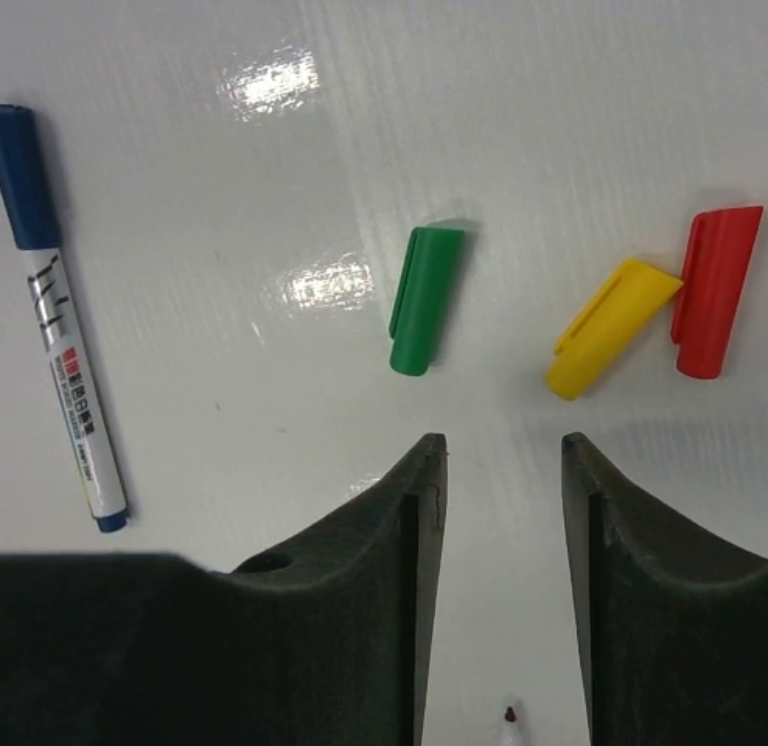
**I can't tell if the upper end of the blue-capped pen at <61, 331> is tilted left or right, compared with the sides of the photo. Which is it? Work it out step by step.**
Ends: upper <3, 105>; lower <112, 531>
Result: left

